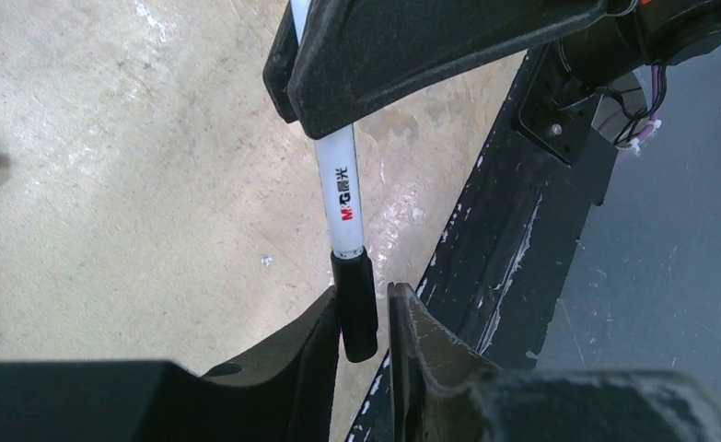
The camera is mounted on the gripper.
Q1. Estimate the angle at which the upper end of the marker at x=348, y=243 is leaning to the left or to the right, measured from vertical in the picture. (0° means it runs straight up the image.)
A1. To the left by 9°.

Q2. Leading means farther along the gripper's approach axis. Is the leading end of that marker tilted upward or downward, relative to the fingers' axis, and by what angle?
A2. Upward by 70°.

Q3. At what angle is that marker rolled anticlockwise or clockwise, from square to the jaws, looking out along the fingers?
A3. Anticlockwise by 6°.

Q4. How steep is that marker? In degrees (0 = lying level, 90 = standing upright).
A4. 32°.

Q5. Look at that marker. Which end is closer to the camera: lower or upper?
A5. The upper end.

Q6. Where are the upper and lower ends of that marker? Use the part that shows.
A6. x=330, y=127 and x=366, y=360

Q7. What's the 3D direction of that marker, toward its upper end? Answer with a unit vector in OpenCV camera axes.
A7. (-0.12, -0.88, -0.45)

